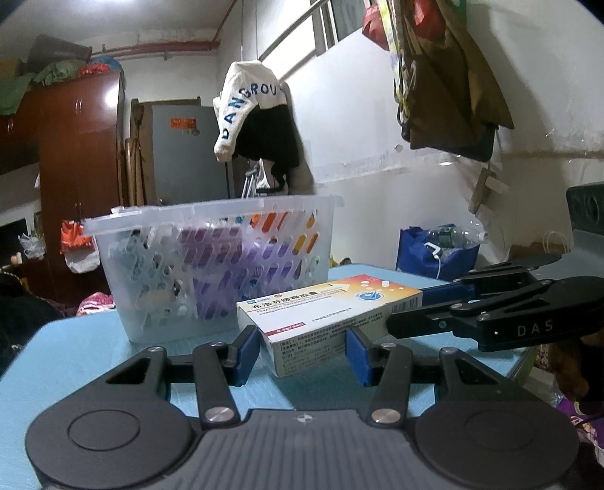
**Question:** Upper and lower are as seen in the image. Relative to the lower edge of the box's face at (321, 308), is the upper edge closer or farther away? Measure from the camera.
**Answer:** Farther away

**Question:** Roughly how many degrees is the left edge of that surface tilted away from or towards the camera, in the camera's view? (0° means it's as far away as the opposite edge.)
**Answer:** Away from the camera by 5 degrees

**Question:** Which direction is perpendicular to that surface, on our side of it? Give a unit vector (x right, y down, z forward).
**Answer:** (-0.06, -0.98, -0.19)

